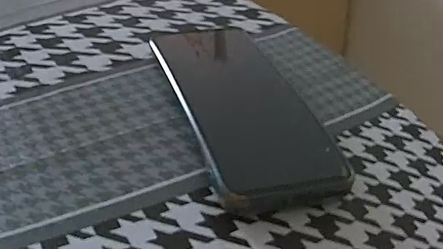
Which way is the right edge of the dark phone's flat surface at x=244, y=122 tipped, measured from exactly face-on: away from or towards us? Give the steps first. Normal (right, down, forward): [0.10, -0.80, -0.59]
Result: Away.
